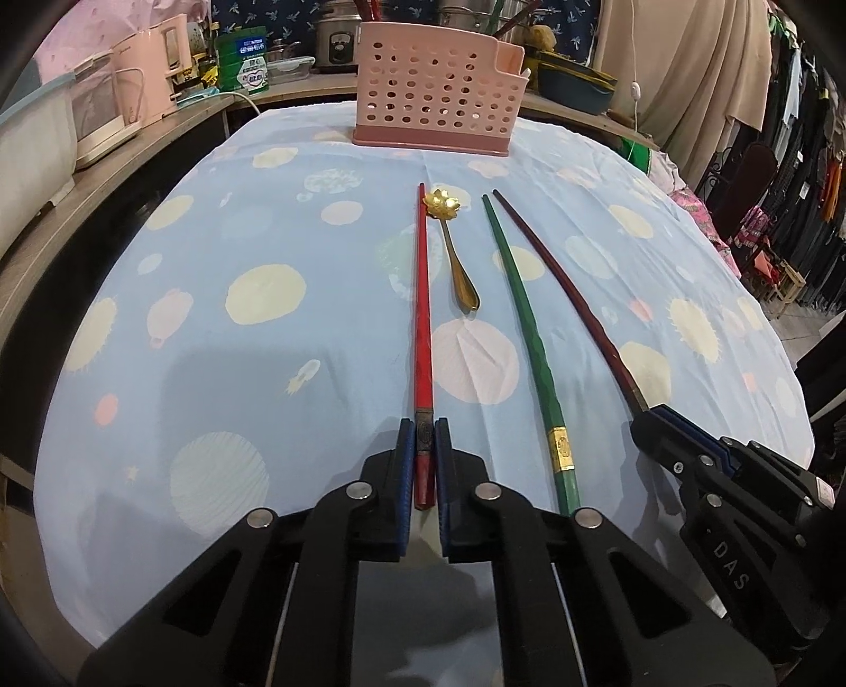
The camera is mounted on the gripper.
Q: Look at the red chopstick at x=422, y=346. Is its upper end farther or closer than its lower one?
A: Farther
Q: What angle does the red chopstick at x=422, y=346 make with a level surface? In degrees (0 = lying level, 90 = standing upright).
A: 2 deg
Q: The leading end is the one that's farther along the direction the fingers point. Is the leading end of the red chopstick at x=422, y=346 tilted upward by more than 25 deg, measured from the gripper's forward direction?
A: Yes
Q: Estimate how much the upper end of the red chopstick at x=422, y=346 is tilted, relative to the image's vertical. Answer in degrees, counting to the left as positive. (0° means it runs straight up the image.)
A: 1
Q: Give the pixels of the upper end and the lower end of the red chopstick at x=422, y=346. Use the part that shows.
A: x=421, y=183 and x=424, y=509
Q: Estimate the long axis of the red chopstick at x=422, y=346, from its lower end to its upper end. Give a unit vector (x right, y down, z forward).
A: (-0.01, -0.79, 0.61)
